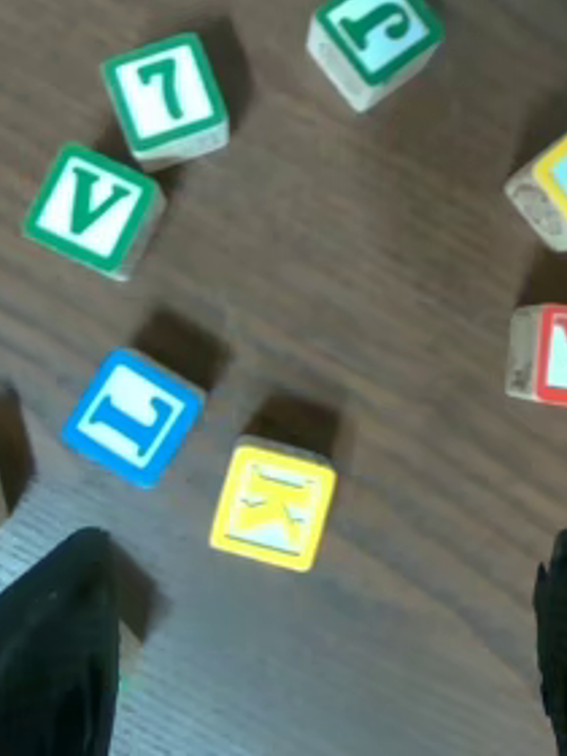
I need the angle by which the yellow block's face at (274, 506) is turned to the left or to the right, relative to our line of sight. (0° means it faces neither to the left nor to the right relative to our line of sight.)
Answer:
1° to the right
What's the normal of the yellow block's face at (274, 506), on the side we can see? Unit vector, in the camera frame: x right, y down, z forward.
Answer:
[0.03, 0.04, -1.00]
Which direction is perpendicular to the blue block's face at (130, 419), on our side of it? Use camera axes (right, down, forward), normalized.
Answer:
[0.04, 0.03, -1.00]
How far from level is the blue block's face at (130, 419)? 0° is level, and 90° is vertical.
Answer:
0°
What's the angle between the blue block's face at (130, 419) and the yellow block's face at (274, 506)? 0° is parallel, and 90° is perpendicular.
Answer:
1°
